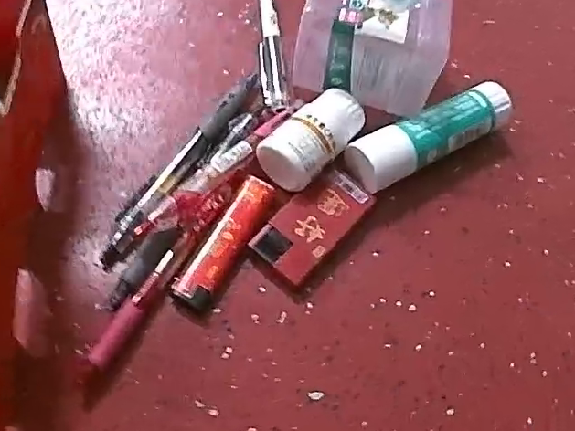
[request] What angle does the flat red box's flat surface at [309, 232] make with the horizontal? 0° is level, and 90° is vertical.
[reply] 2 degrees
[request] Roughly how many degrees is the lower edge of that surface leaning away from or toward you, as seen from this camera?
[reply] 22 degrees toward
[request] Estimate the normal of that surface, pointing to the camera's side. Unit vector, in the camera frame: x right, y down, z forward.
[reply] [0.11, -0.40, -0.91]
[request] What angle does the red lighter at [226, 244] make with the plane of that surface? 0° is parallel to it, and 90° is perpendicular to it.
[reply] 2 degrees
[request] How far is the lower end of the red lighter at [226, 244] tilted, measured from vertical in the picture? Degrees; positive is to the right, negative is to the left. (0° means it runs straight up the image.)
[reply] -33
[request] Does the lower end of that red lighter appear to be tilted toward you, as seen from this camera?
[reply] yes
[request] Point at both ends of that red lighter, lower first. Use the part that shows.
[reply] [185, 306] and [267, 182]
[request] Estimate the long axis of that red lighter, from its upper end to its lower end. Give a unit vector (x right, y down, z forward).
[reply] [-0.48, 0.76, -0.44]
